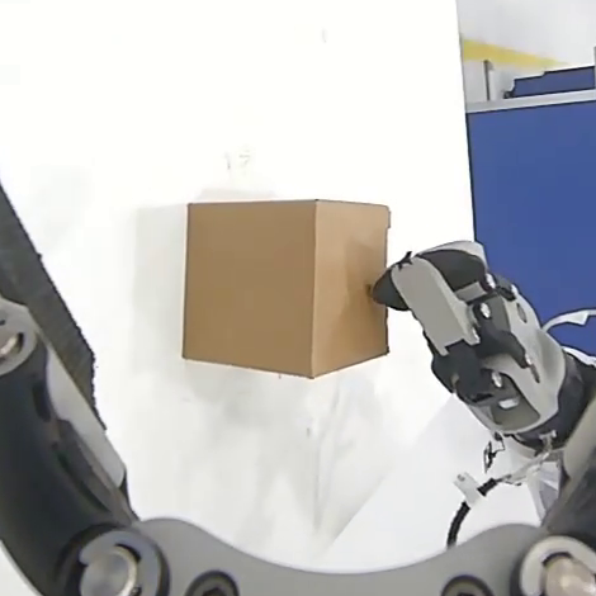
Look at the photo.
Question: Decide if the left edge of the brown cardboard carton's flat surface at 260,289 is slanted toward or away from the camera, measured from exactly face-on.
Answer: Away from the camera.

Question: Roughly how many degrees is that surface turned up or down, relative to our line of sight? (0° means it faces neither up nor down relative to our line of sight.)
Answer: 4 degrees down.

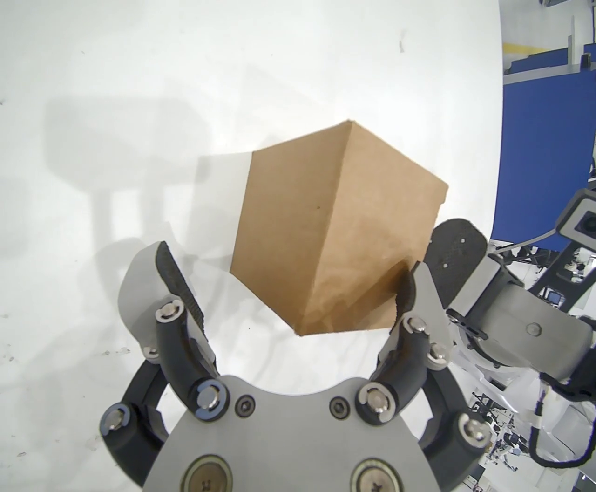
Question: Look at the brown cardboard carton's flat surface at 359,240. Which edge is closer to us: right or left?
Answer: The left edge.

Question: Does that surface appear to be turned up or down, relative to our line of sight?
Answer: Down.

